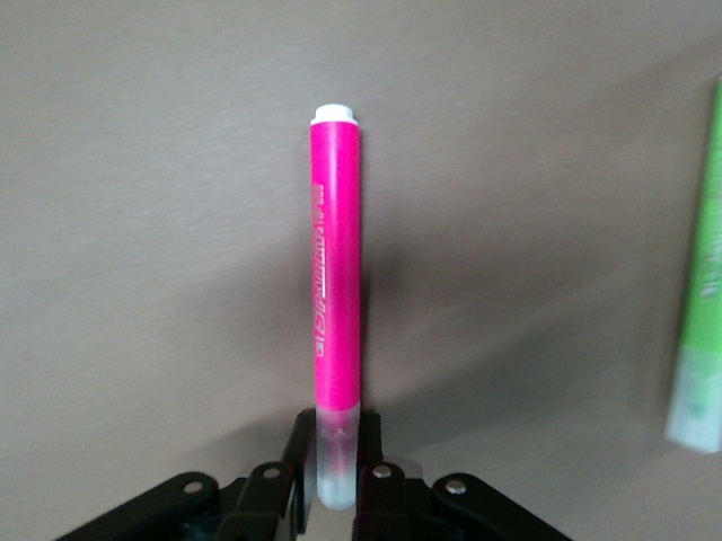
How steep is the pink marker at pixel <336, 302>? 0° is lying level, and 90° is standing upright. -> 0 degrees
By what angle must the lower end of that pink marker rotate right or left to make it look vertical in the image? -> 0 degrees
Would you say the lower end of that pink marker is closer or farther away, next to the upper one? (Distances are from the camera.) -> farther away
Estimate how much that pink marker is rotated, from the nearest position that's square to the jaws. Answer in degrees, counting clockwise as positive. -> 2
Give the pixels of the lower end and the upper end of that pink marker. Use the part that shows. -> <336, 508> and <337, 105>
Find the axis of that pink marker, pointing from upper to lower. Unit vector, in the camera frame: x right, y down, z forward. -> (-0.01, 0.99, 0.12)
